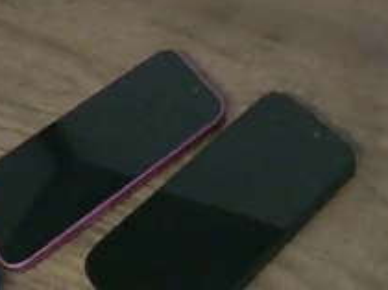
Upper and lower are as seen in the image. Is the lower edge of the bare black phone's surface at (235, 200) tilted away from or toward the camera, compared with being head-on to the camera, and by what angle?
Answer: 29 degrees toward the camera
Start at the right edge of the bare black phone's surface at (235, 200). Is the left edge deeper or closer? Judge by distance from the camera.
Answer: deeper
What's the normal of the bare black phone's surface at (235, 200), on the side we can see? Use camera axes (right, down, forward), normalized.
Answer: x=-0.20, y=-0.53, z=-0.82
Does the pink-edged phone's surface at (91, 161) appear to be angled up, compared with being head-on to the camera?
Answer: yes
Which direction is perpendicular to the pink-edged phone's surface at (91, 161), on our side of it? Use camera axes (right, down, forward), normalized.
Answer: x=-0.19, y=-0.54, z=-0.82
